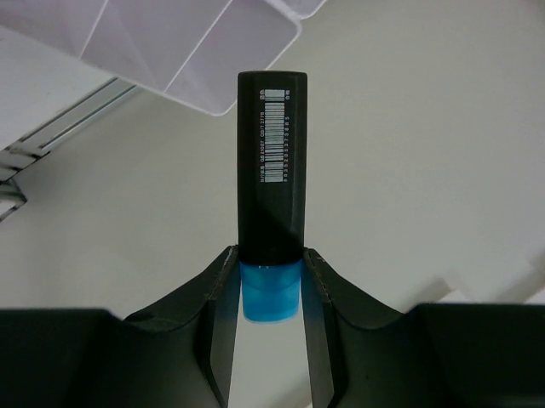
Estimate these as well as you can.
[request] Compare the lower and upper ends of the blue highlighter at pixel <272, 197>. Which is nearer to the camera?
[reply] Upper.
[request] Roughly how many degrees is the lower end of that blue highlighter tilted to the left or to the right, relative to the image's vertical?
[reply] Left by 2 degrees.
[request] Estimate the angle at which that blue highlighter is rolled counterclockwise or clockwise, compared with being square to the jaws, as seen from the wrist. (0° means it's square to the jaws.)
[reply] CW by 2 degrees.
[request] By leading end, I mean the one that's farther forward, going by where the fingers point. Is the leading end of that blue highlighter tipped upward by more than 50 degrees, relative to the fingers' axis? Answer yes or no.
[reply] Yes.
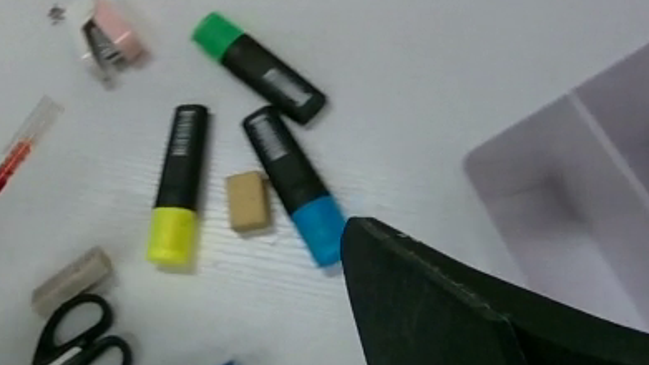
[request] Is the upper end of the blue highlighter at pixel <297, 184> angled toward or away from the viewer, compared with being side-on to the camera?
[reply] Away.
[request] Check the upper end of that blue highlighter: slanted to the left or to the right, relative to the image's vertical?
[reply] Left.
